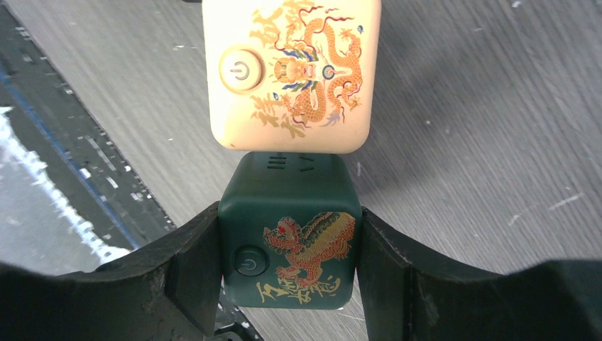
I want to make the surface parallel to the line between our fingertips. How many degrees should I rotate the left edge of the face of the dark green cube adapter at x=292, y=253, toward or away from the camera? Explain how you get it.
Normal (right, down, forward): [-0.03, 0.34, -0.94]
Line between the fingertips: [1.00, 0.00, 0.02]
Result: turn it 2° toward the camera
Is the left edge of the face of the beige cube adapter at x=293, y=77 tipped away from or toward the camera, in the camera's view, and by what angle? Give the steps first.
Normal (right, down, forward): [-0.02, 0.33, -0.95]
Result: 2° away from the camera
